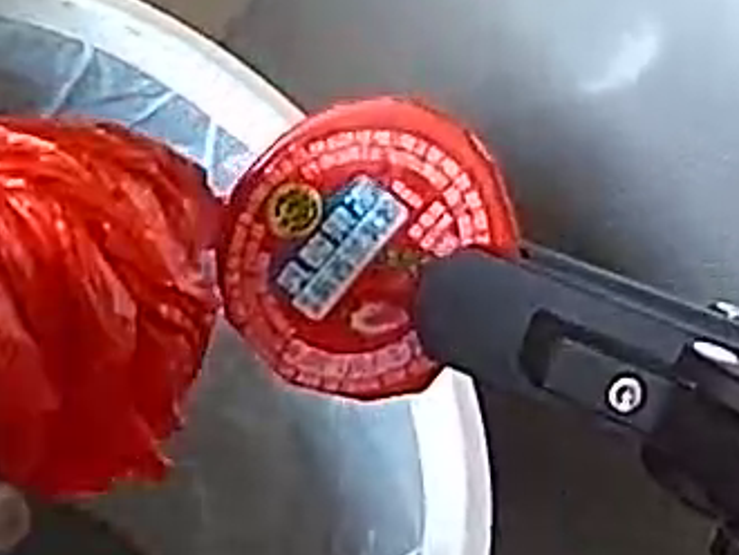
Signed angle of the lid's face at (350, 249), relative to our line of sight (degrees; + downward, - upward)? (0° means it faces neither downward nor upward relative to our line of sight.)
16
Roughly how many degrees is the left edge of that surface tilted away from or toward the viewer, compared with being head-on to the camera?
6 deg toward
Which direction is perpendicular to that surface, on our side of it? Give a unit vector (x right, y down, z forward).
x=0.12, y=0.29, z=-0.95
